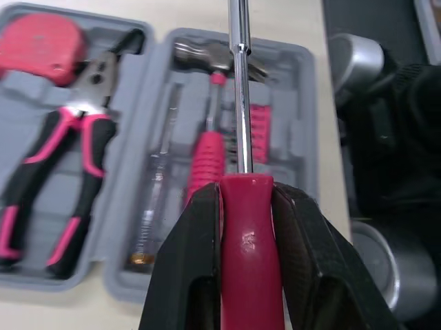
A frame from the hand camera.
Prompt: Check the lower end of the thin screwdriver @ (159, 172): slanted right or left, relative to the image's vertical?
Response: left

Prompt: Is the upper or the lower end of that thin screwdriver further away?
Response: the upper end

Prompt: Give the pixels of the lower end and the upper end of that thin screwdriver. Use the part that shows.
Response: (141, 265) and (177, 83)

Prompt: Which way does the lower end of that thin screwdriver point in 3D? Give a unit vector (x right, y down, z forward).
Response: x=-0.10, y=0.92, z=-0.38

